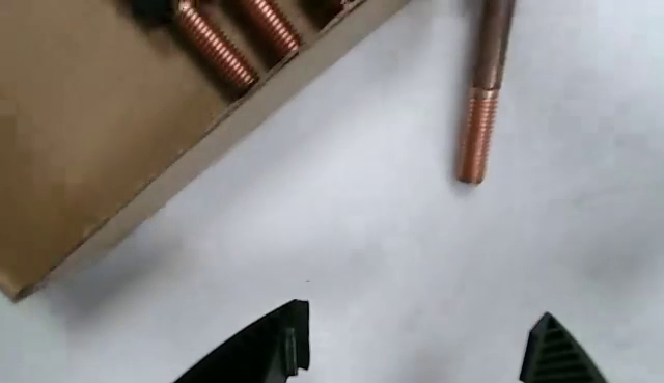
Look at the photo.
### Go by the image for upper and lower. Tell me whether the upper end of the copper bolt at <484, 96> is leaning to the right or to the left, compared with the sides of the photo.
To the right

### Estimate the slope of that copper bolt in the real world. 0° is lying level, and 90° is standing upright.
3°

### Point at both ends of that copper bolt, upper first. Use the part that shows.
<500, 0> and <469, 182>

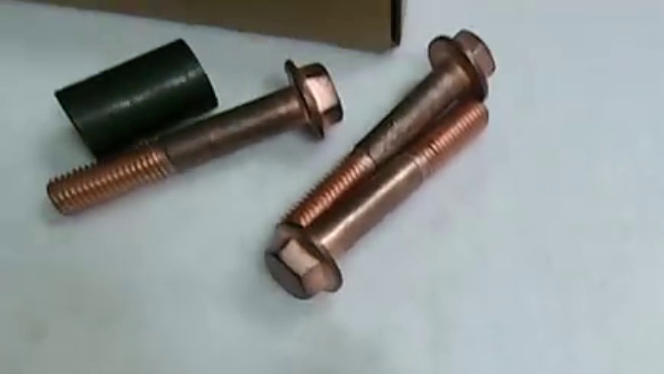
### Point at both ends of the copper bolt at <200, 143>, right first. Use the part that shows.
<336, 92> and <51, 201>

